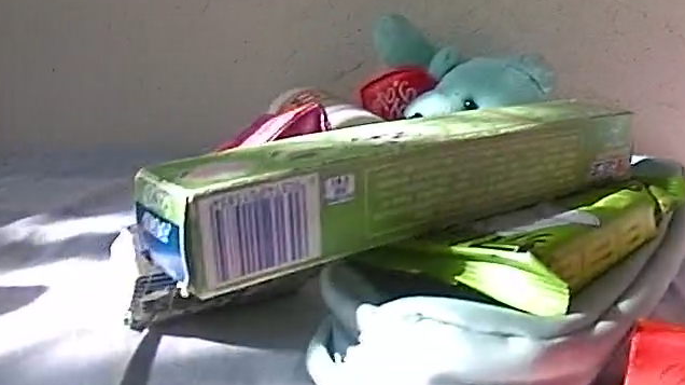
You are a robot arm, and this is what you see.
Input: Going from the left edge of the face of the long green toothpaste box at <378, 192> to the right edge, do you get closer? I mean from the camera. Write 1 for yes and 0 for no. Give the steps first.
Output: Normal (right, down, forward): x=0.57, y=0.17, z=-0.81
Result: 0
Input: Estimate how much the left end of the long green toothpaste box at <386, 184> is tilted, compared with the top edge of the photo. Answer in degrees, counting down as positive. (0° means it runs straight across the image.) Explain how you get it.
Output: Ends: left <143, 249>; right <633, 131>
Result: 14
